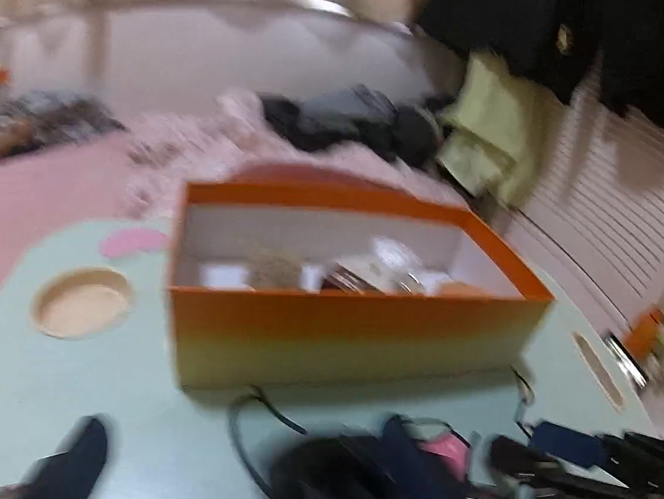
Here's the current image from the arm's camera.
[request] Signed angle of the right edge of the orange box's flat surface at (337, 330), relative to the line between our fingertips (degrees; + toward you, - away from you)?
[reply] -4
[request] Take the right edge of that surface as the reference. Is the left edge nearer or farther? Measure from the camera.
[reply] nearer
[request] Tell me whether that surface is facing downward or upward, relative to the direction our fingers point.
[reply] down
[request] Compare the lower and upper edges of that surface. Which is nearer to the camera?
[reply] upper
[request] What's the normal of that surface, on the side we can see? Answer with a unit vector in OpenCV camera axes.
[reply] (0.25, 0.54, -0.80)
